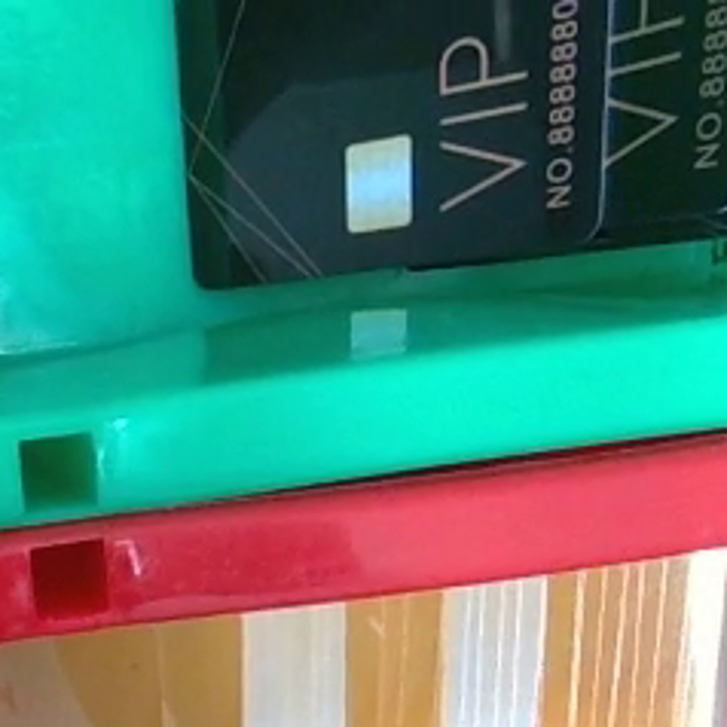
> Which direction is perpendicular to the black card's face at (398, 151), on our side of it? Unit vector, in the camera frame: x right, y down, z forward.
[-0.25, 0.10, -0.96]
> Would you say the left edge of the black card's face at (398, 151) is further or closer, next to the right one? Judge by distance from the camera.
further
